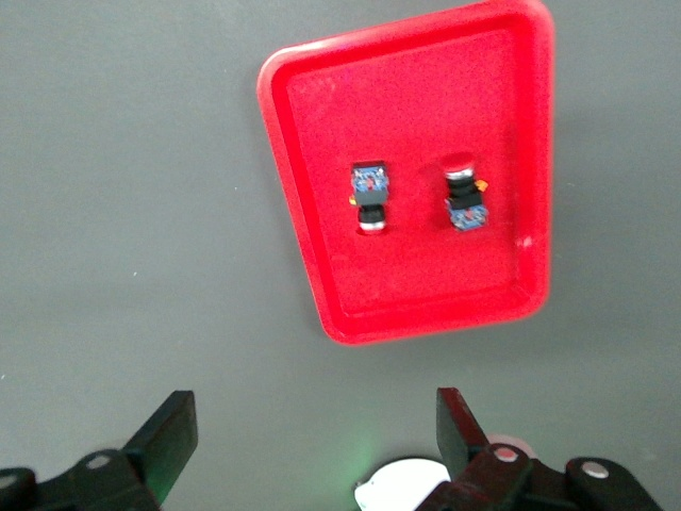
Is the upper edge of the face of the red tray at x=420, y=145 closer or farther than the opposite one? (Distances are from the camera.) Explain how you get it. Normal (right, down, forward): x=-0.02, y=0.44, z=-0.90
Result: Closer
